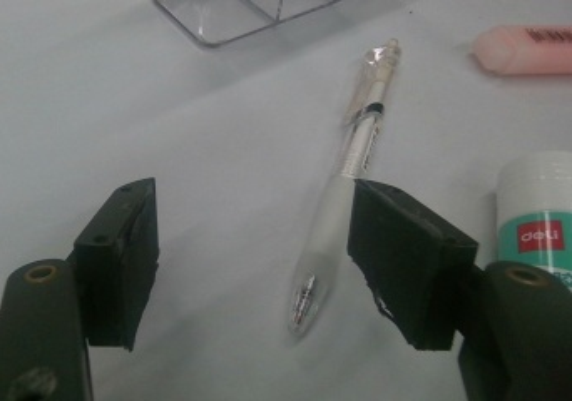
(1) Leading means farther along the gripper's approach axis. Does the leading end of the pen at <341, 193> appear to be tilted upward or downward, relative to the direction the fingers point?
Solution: up
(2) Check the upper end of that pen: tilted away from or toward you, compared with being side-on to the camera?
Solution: away
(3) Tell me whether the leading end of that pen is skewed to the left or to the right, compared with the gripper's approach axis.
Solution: right
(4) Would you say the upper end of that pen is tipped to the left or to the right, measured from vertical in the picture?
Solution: right
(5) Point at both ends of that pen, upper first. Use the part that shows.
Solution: <391, 38> and <295, 334>
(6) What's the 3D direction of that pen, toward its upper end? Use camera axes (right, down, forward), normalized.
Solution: [0.32, -0.75, 0.58]
